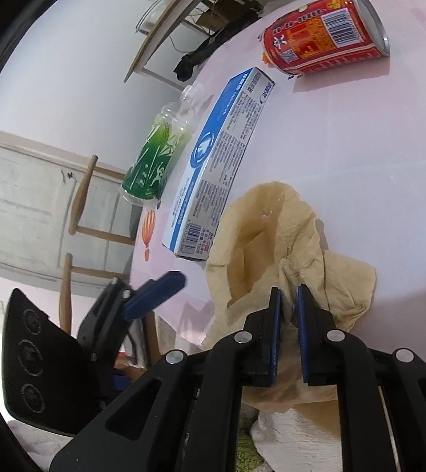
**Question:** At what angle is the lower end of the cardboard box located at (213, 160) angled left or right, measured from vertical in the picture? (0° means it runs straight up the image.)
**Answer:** 22 degrees left

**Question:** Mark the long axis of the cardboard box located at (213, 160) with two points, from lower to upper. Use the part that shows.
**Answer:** (181, 257) and (258, 69)

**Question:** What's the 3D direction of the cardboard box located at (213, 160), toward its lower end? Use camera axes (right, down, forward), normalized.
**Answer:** (-0.30, 0.95, 0.09)

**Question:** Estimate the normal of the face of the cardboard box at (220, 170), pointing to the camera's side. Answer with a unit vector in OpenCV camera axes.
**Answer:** (0.52, 0.22, -0.82)

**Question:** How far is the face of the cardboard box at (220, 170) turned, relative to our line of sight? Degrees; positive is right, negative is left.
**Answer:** 33

